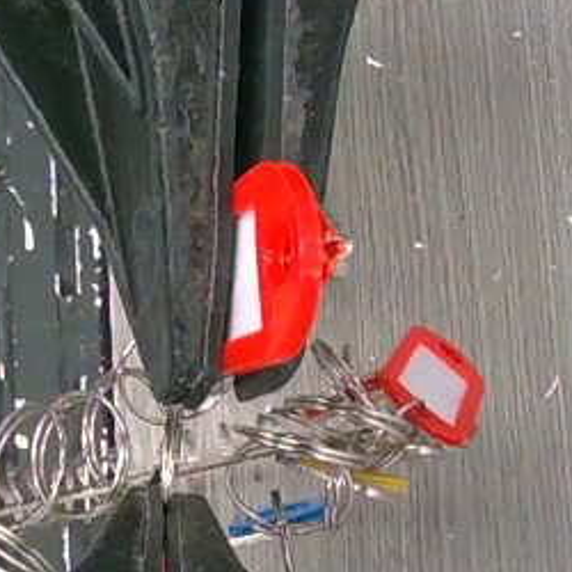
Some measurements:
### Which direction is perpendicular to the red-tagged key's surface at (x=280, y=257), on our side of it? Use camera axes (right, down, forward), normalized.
(-0.90, 0.06, -0.44)

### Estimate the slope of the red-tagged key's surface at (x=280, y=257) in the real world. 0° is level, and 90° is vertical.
64°

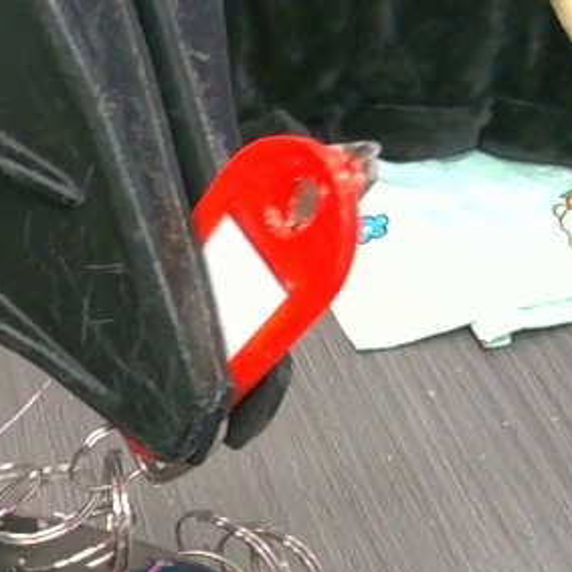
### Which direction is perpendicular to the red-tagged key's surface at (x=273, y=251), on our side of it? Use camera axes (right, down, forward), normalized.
(-0.64, 0.04, -0.77)

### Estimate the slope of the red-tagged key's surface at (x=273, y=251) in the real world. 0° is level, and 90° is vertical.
64°

